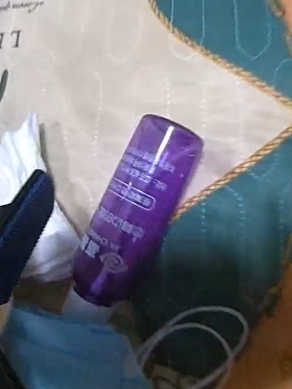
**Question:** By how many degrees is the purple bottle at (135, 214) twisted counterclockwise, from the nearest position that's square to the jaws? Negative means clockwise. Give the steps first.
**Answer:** Ends: upper (177, 123); lower (92, 304)
Axis, lower to upper (right, down, forward): (0.42, -0.91, -0.02)
Fingers: (0.08, -0.56, 0.82)
Result: -28

